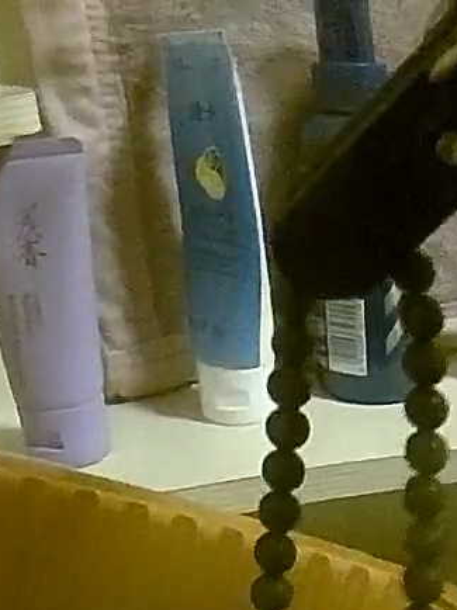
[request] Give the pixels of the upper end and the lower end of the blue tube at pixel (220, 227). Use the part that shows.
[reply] (193, 31) and (239, 426)
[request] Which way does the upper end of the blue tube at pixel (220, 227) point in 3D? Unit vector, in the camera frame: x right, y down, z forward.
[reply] [-0.07, -0.98, -0.18]
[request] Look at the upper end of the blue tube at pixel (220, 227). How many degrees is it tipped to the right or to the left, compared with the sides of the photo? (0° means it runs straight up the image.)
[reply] 7° left
